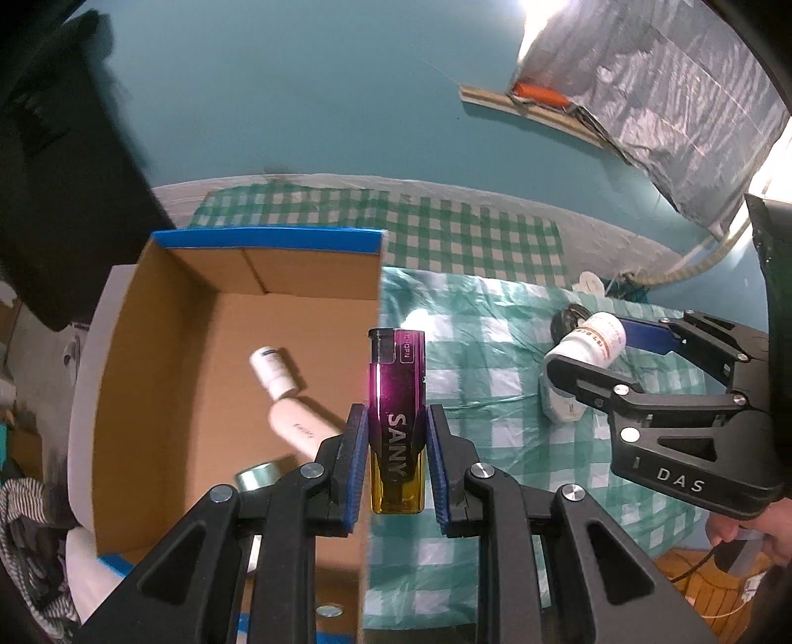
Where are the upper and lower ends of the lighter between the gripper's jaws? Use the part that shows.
400,328 and 396,514
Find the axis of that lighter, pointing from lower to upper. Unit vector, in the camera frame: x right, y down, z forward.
x=0.02, y=-0.99, z=0.13
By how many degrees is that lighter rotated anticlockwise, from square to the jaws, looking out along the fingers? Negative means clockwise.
-1
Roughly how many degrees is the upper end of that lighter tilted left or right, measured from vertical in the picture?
right by 1°
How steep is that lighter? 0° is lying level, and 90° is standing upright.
16°
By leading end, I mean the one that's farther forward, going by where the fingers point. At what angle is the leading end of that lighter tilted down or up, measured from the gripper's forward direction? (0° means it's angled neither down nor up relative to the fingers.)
up by 69°
